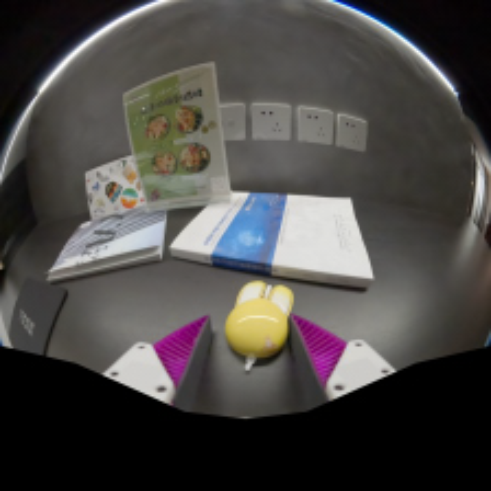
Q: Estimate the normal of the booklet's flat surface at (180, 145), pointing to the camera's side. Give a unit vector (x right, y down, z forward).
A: (-0.06, 0.59, -0.81)
